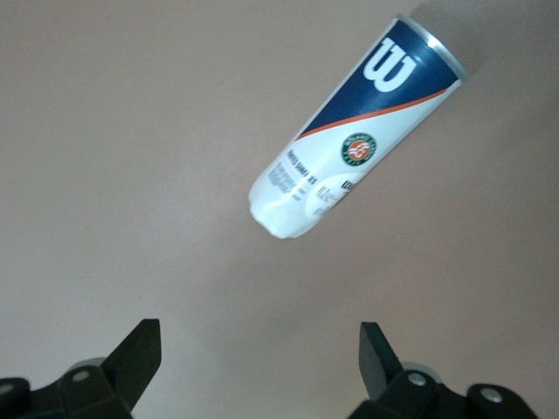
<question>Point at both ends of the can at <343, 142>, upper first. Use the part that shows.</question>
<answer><438, 40> and <263, 227></answer>
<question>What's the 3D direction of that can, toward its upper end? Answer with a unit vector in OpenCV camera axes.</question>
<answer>x=0.62, y=-0.67, z=-0.41</answer>
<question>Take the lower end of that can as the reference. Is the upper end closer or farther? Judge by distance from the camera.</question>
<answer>closer</answer>
